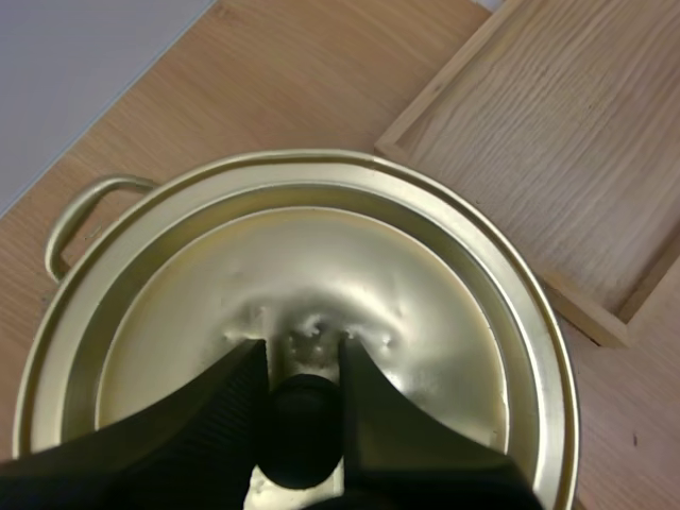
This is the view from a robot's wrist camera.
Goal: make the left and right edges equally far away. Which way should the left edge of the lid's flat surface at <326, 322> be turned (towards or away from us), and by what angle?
Turn it 3 degrees towards us.
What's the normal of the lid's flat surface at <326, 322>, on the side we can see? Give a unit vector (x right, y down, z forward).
(-0.03, -0.11, -0.99)
